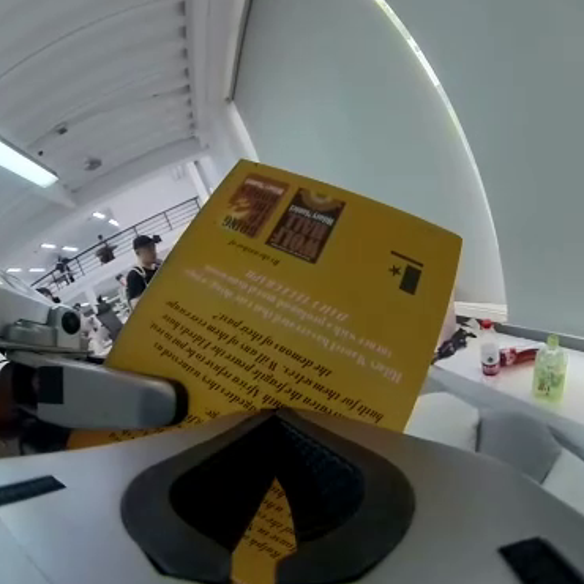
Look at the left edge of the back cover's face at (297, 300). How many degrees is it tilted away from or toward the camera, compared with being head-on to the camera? 2° away from the camera
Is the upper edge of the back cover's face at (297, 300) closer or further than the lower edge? Further
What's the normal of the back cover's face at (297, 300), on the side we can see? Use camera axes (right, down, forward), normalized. [-0.06, -0.28, -0.96]
